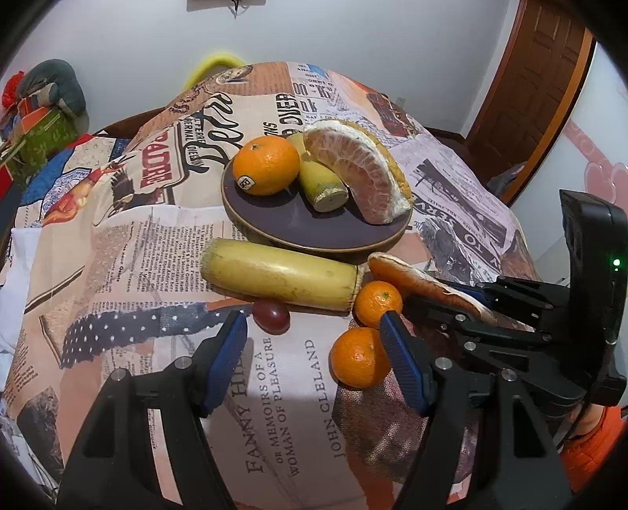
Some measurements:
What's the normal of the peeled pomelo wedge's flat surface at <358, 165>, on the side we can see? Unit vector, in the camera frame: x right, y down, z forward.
[-0.56, 0.51, -0.65]
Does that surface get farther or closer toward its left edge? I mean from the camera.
farther
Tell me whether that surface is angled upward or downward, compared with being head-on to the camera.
downward
